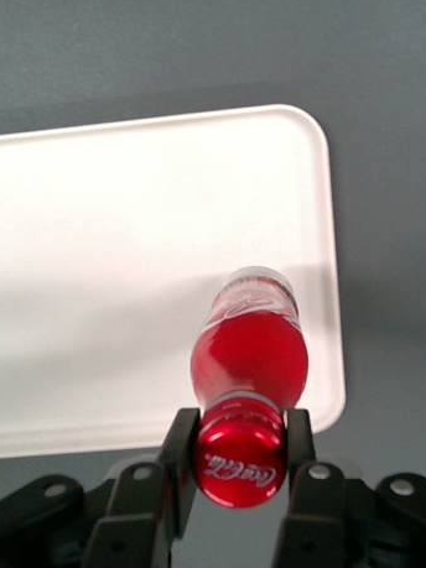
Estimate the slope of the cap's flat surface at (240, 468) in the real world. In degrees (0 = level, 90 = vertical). 9°
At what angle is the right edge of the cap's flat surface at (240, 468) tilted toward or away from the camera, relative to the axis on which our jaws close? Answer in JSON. {"direction": "away", "degrees": 2}
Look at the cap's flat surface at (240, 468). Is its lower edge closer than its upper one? No
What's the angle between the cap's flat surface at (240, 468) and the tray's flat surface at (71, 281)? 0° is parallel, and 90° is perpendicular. 9°
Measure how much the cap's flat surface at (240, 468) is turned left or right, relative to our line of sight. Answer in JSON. {"direction": "left", "degrees": 1}
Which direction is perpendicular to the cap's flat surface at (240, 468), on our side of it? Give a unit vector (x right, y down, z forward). (-0.08, 0.12, -0.99)
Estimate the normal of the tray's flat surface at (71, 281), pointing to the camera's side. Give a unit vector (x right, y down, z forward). (-0.10, 0.27, -0.96)
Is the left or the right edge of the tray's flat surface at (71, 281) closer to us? Right
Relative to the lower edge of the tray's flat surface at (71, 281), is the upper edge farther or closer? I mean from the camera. Closer
